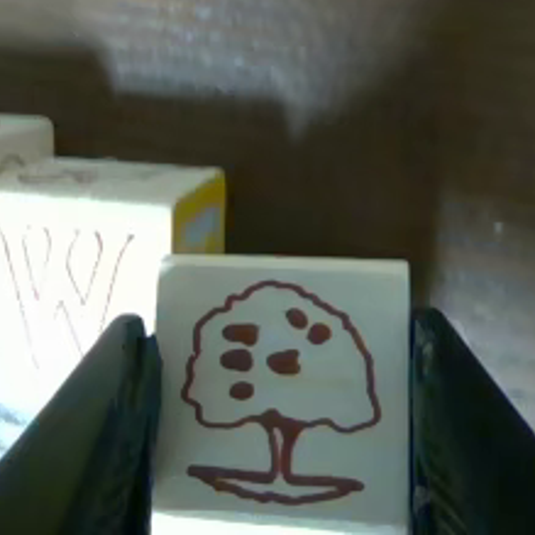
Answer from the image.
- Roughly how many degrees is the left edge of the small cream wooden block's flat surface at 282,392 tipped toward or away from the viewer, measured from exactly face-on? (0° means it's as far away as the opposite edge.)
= away by 2 degrees
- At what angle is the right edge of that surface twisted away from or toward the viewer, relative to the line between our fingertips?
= toward by 3 degrees
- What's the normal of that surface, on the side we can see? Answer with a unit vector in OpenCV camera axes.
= x=-0.05, y=-0.09, z=-0.99
